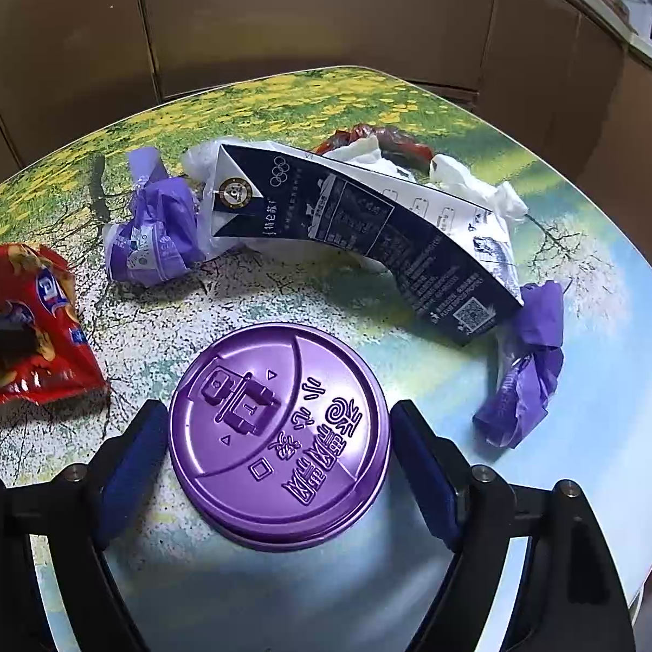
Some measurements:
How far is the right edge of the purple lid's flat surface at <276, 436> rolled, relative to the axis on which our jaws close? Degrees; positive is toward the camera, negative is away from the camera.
5
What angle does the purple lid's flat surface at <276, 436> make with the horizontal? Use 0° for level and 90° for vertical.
3°
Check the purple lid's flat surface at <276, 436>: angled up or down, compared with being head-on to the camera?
up
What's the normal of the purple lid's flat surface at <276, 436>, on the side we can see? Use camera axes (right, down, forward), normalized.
[0.03, -0.50, -0.87]
